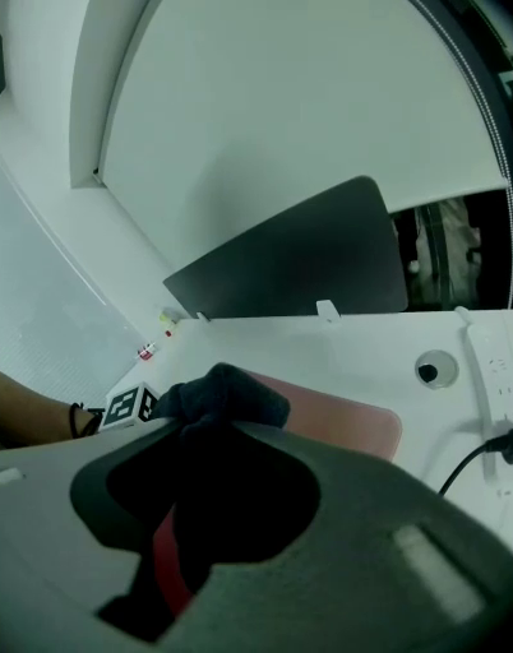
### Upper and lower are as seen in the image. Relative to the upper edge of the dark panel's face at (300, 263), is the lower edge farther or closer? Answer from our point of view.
Farther

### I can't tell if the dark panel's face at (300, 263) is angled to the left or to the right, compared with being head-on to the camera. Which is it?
Left

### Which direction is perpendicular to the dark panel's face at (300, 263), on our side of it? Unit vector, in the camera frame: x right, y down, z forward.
[-0.52, 0.71, -0.48]

